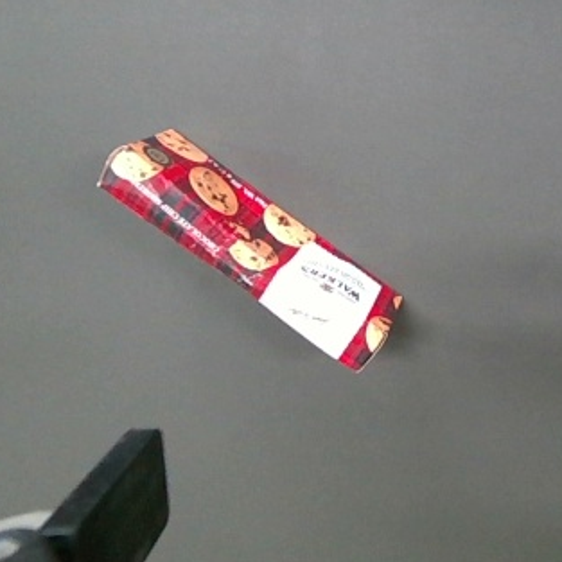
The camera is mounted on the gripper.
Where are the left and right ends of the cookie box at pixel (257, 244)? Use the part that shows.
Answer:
(121, 141) and (385, 341)
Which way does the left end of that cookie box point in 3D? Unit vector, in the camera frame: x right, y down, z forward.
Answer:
[-0.79, -0.61, 0.06]
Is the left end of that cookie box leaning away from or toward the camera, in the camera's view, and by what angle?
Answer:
Away by 7°
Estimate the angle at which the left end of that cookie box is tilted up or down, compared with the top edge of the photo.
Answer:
Up by 37°
